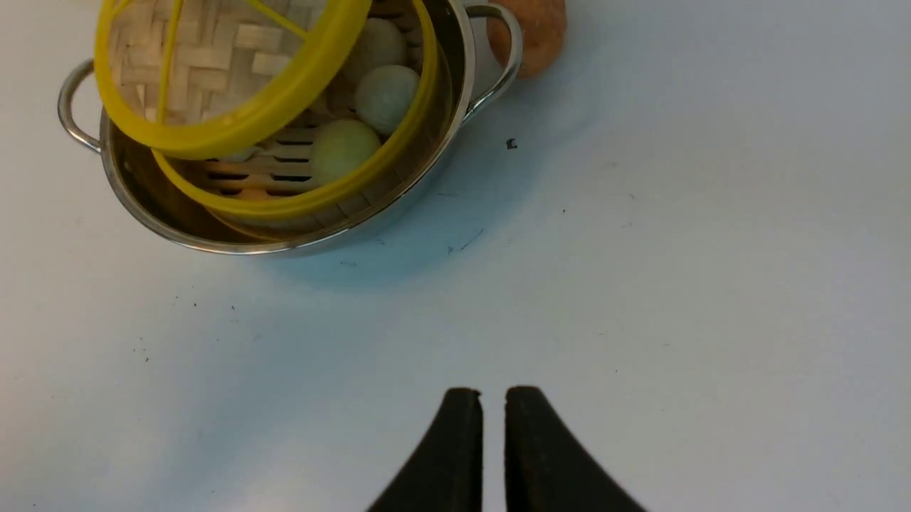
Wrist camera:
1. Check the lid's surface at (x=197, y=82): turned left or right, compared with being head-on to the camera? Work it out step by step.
Normal (right, down, forward): [-0.24, -0.20, -0.95]
Result: left
